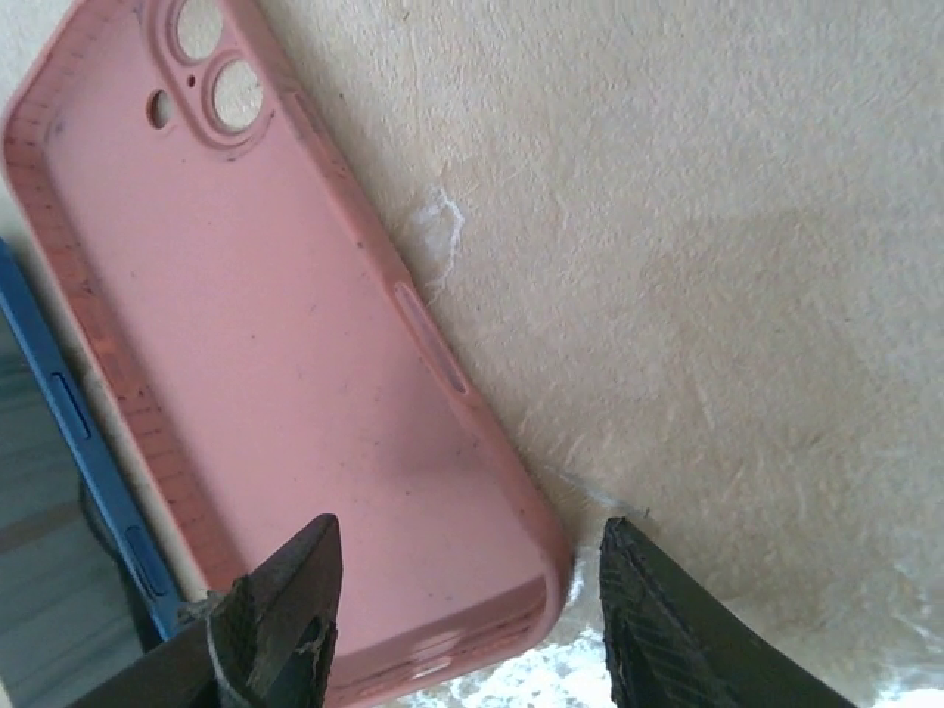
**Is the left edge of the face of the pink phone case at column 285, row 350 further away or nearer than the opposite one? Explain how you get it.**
Normal (right, down, forward): x=-0.38, y=0.11, z=-0.92
Result: further away

